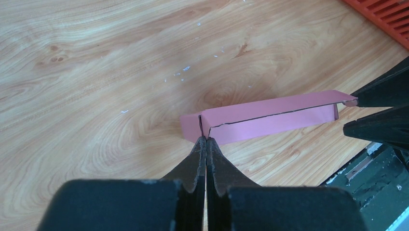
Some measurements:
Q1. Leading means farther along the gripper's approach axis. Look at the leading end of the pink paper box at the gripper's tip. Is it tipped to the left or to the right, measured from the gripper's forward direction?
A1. Right

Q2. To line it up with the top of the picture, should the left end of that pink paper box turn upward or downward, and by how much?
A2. Turn it 9° up

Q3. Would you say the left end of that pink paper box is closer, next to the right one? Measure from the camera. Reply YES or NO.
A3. YES

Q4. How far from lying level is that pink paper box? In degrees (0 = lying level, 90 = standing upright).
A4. 1°

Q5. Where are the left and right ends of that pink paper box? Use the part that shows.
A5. (181,131) and (357,102)

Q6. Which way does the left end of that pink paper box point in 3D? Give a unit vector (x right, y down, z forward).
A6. (-0.94, 0.13, -0.31)

